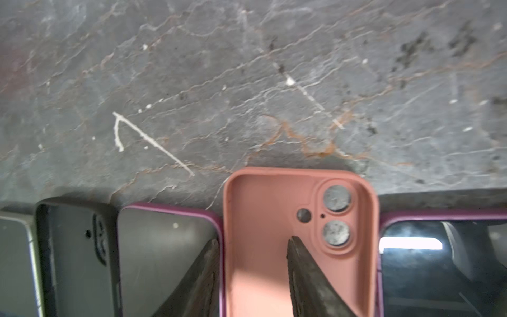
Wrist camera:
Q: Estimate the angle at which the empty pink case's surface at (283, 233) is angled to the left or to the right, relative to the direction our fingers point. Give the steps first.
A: Normal (right, down, forward): x=-0.22, y=0.11, z=-0.97
Fingers: x=0.00, y=-0.48, z=0.88
Result: Left by 14°
